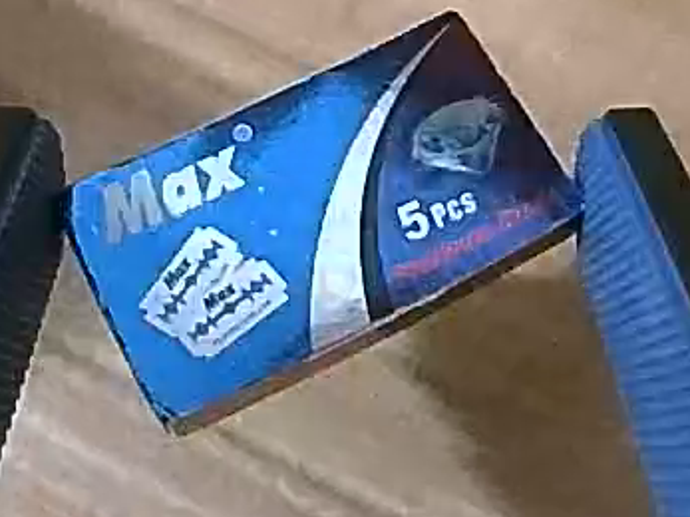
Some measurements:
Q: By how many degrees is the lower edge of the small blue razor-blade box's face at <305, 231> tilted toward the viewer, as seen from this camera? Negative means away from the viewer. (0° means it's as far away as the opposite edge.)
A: 17
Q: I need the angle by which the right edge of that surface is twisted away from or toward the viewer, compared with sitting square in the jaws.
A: Away by 2 degrees
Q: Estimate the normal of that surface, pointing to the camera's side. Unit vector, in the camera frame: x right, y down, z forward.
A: [0.06, -0.27, -0.96]
